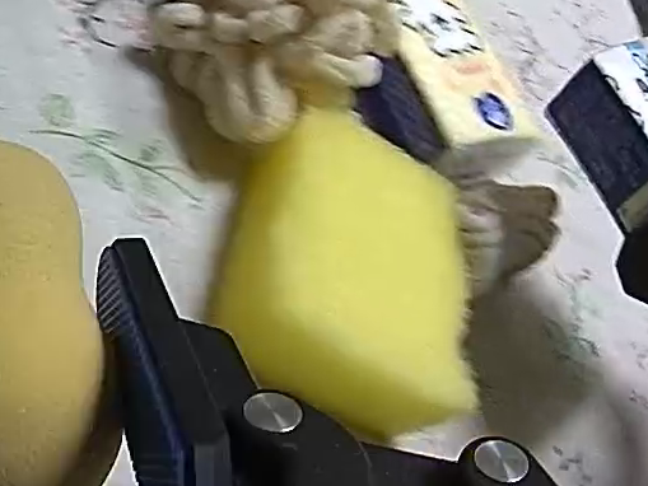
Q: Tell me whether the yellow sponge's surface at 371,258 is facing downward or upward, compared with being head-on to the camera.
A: Up.
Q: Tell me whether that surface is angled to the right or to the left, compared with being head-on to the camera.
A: Right.
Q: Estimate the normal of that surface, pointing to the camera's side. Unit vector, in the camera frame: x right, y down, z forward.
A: [0.58, -0.45, -0.68]
